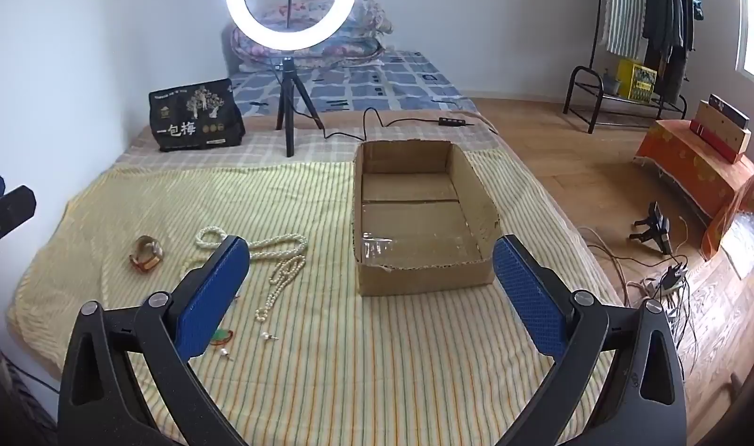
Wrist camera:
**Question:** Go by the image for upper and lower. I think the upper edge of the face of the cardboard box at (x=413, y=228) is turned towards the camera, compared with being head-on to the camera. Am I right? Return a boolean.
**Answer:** false

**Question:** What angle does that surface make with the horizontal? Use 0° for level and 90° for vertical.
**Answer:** 1°

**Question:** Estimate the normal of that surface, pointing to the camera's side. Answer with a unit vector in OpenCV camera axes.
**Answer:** [0.02, -0.72, -0.69]

